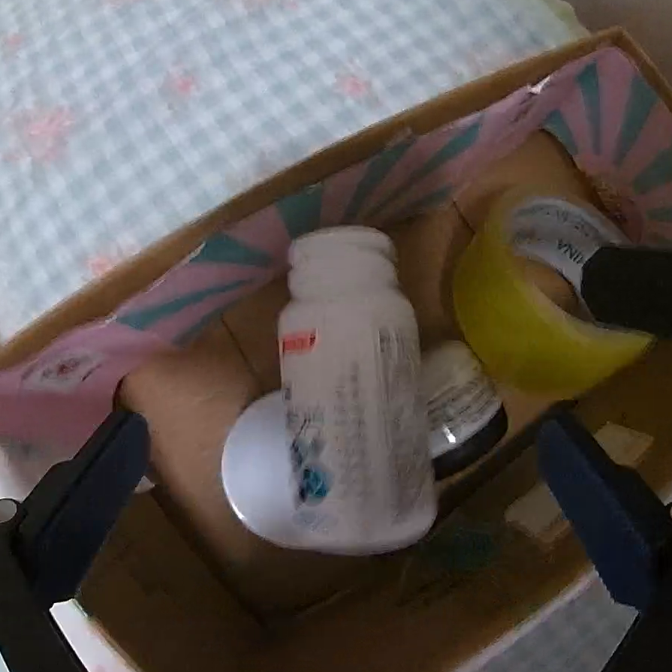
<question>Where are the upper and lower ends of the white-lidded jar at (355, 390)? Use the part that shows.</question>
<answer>(344, 226) and (365, 553)</answer>
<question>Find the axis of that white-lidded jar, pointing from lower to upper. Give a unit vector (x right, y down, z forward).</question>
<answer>(-0.05, -0.96, 0.28)</answer>
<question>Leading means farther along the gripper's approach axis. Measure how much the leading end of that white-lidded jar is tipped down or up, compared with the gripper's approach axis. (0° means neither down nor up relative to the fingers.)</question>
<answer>53 degrees up.</answer>
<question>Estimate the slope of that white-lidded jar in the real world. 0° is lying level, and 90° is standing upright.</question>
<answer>14 degrees.</answer>
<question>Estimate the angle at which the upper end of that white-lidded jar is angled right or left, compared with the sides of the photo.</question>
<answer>4 degrees left.</answer>
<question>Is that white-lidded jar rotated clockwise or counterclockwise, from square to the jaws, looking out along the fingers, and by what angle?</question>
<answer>4 degrees counterclockwise.</answer>
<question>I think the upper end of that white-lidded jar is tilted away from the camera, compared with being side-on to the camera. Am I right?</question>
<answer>Yes.</answer>
